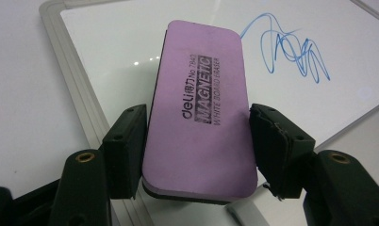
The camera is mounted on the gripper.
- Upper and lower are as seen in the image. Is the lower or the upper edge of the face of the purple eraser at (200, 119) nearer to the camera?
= Lower.
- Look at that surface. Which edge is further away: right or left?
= Right.
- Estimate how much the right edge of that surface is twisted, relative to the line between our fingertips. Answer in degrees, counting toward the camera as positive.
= -9
